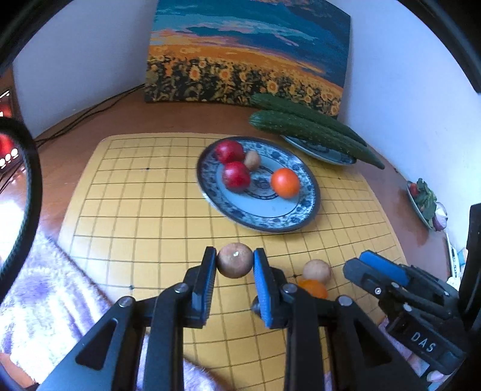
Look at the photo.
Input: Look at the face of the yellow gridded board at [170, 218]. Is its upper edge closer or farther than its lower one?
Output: Farther
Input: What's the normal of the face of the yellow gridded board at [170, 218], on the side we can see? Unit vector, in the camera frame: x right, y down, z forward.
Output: x=0.22, y=-0.63, z=-0.74
